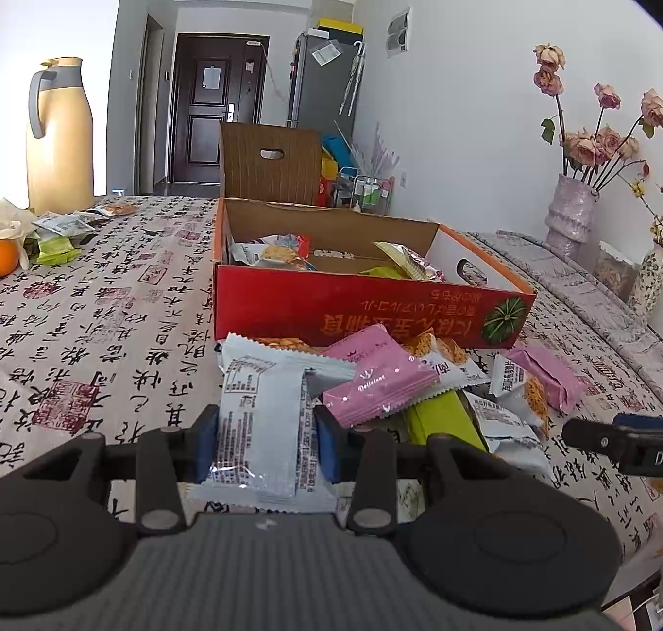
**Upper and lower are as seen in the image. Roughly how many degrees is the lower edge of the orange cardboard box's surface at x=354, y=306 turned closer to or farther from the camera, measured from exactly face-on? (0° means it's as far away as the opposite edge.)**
34 degrees farther from the camera

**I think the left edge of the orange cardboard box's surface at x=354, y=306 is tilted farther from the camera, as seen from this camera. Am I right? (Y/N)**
N

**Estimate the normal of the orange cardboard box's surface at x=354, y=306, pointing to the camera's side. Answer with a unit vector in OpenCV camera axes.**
x=0.24, y=0.56, z=-0.79

